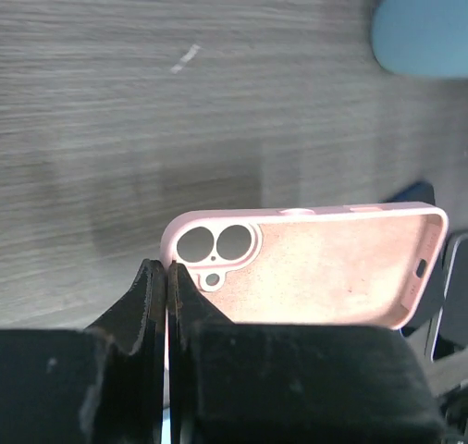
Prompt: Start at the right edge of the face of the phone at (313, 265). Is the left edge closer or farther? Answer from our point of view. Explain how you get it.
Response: Normal (right, down, forward): [0.40, 0.38, -0.83]
Result: closer

